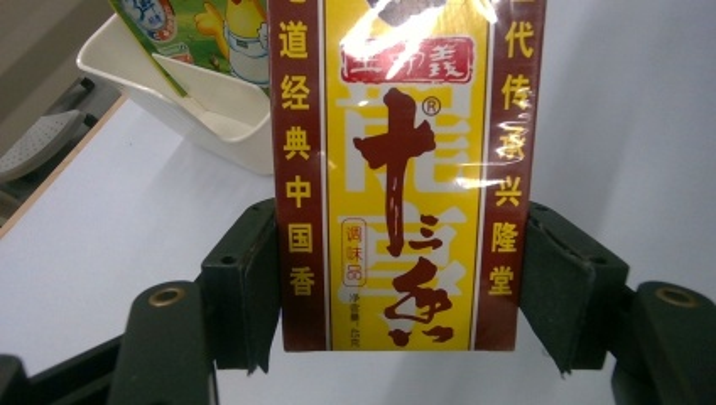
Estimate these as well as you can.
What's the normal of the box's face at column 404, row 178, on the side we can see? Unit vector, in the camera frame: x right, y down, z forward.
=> [-0.04, 0.18, -0.98]
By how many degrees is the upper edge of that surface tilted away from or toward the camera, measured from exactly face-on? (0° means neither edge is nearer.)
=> toward the camera by 7°
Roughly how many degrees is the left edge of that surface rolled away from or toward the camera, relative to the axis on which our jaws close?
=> away from the camera by 2°
